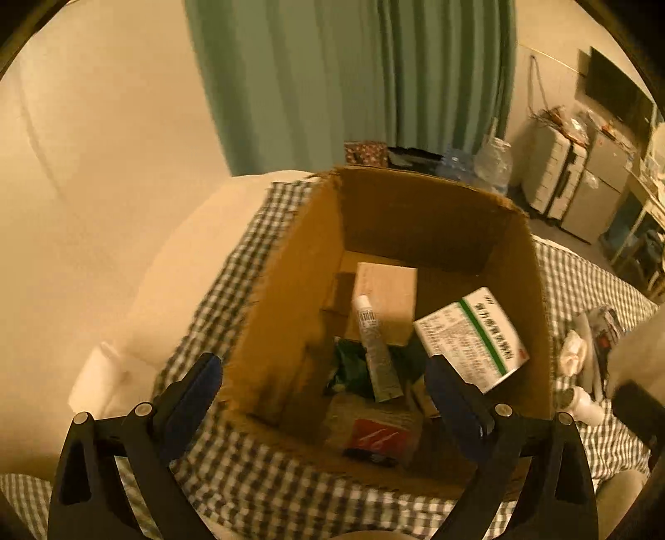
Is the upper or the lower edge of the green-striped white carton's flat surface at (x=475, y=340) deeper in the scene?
upper
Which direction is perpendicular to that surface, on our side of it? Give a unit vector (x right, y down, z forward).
[-0.08, -0.59, -0.80]
